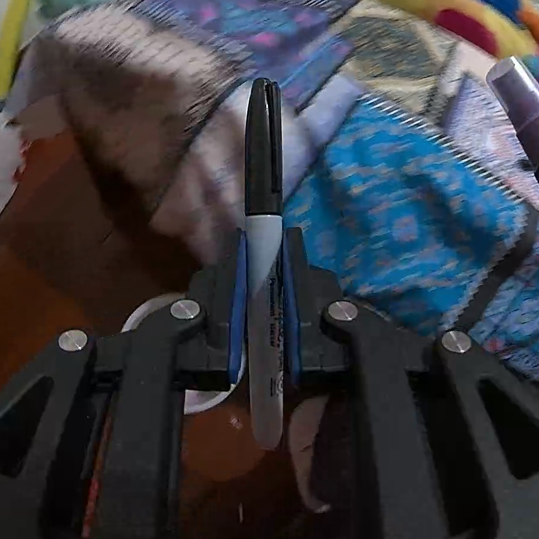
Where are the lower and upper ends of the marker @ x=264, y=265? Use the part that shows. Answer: x=267, y=449 and x=261, y=78
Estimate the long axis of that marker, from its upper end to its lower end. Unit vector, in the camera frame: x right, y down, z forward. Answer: (0.02, 1.00, 0.06)
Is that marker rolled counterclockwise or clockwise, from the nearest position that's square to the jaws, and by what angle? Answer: 1° counterclockwise.
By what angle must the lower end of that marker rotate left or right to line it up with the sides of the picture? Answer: Turn it 1° left.
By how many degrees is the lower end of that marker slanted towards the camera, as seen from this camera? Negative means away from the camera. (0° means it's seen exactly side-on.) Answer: -4
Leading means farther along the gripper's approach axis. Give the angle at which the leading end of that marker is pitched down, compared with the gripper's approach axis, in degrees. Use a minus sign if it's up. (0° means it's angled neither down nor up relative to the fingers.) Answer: -59
